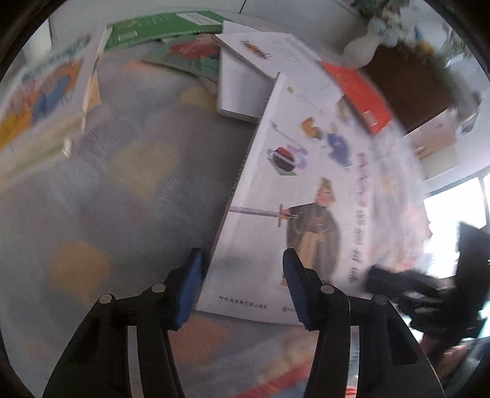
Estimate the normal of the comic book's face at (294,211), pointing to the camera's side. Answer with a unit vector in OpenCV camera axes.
[0.38, -0.24, -0.90]
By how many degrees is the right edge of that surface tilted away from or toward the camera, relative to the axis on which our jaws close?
21 degrees away
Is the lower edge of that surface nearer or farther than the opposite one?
Nearer
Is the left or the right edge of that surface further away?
Right
